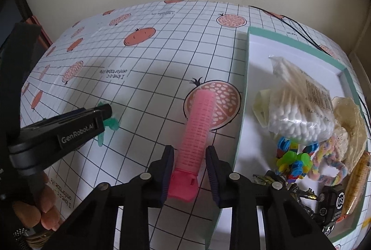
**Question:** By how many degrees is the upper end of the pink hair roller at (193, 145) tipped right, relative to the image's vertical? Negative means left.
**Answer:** 14

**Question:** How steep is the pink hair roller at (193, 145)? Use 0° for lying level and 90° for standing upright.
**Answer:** 3 deg.

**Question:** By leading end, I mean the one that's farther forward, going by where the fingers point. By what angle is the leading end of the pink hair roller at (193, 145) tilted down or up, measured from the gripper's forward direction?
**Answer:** 47 deg up.

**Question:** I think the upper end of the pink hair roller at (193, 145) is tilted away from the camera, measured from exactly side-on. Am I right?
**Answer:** Yes.

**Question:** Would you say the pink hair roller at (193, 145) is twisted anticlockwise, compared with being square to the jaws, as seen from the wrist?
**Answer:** No.

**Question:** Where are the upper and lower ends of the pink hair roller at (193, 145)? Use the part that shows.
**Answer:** (206, 89) and (178, 199)

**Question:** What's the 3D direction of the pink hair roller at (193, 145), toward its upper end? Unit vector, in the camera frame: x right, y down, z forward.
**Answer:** x=0.25, y=-0.89, z=0.38

